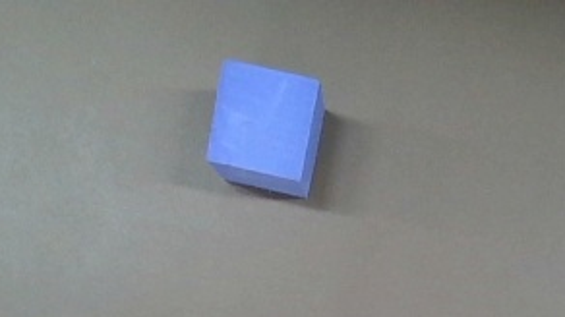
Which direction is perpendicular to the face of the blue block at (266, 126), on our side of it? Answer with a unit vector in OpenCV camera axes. (-0.08, -0.19, -0.98)
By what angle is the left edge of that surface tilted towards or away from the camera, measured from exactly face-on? 6° away.
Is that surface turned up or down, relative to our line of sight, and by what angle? 13° up.
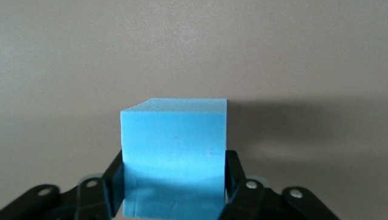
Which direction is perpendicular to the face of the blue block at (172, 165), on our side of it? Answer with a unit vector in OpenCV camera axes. (-0.10, 0.17, -0.98)
